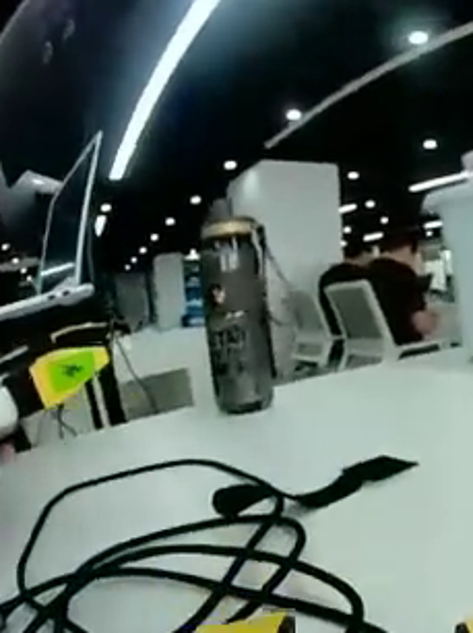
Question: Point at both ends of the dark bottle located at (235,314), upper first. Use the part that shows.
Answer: (231,216) and (244,413)

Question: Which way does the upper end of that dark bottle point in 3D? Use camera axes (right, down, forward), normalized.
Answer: x=-0.09, y=-1.00, z=0.05

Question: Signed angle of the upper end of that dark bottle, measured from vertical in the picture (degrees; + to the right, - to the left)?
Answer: -4

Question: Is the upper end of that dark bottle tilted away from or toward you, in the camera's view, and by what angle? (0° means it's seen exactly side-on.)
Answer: away from me by 3°

